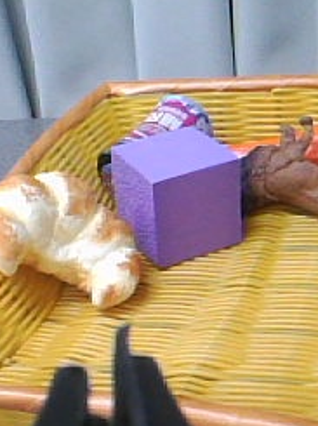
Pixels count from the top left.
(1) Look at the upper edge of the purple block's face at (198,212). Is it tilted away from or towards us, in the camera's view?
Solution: towards
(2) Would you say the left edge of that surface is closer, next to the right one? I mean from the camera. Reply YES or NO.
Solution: YES
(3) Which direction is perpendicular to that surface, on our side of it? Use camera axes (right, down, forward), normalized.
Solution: x=0.46, y=0.43, z=-0.78
